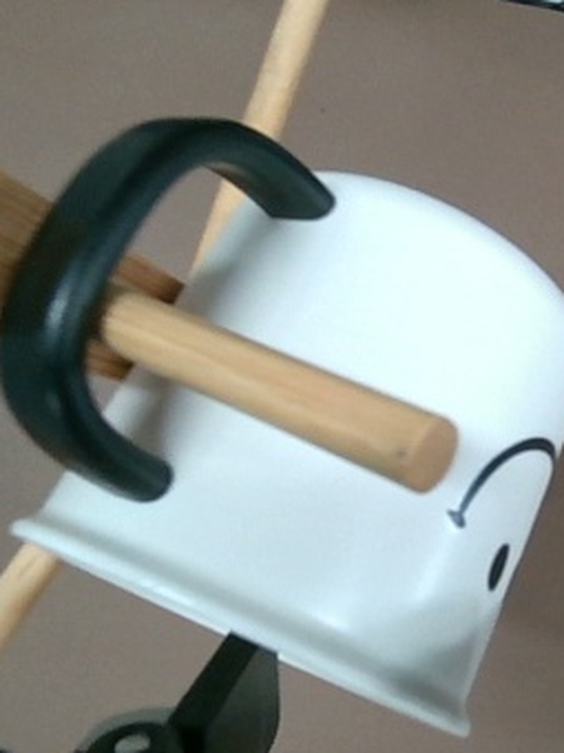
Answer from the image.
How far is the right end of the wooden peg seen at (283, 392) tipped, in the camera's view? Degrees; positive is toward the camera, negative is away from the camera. 41
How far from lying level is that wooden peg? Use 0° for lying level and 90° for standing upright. 24°
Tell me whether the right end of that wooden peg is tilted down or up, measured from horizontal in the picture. down
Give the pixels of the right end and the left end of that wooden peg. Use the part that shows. (450, 465) and (103, 313)
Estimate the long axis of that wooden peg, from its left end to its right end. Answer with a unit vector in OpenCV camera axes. x=0.70, y=0.31, z=-0.64
